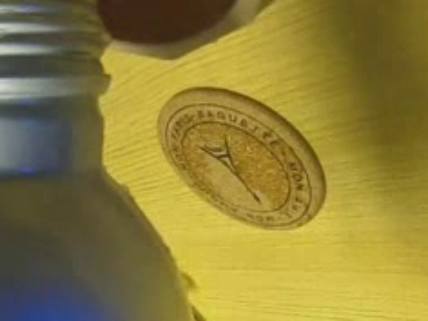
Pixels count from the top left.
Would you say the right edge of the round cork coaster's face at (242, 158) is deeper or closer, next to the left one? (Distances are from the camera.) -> Closer
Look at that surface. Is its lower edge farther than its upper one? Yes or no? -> Yes
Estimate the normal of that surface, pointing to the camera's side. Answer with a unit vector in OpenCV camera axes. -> (-0.56, 0.54, -0.62)
